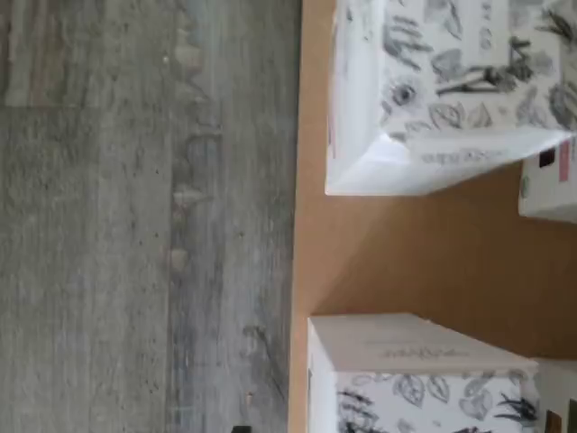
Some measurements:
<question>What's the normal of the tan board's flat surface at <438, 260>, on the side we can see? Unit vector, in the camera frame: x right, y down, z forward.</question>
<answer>[-0.02, -0.08, -1.00]</answer>
